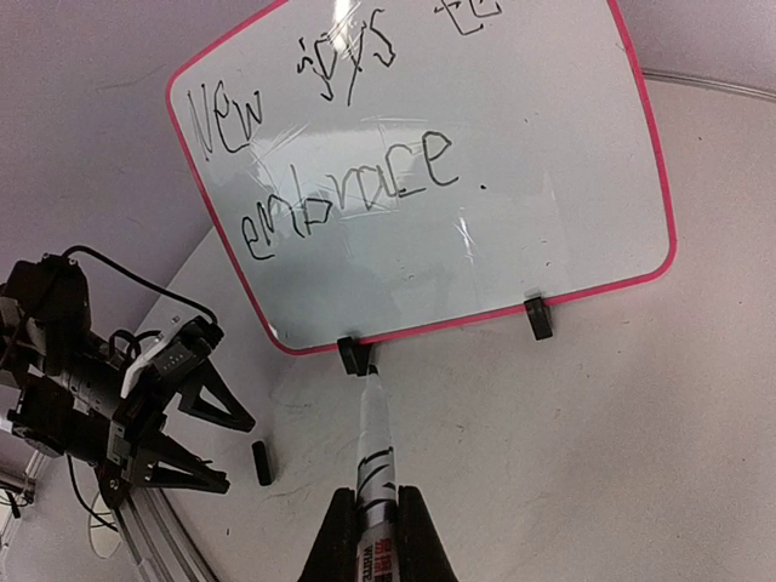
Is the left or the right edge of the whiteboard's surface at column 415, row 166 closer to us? The right edge
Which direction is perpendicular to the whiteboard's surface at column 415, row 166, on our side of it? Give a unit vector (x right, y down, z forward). [-0.28, 0.42, -0.86]
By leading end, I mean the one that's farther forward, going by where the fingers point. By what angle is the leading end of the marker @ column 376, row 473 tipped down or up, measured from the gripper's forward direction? 7 degrees down
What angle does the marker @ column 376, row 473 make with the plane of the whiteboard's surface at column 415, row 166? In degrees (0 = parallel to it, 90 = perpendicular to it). 71 degrees
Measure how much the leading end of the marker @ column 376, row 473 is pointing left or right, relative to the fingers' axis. 1 degree left
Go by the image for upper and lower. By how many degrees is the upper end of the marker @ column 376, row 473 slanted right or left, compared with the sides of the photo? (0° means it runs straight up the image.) 1 degree left
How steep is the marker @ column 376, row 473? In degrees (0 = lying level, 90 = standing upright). 30 degrees
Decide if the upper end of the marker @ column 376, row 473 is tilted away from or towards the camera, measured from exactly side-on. Away from the camera
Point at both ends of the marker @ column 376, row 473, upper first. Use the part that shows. column 375, row 365 and column 377, row 581
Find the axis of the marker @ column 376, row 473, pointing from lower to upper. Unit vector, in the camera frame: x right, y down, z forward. [-0.03, -0.33, 0.94]
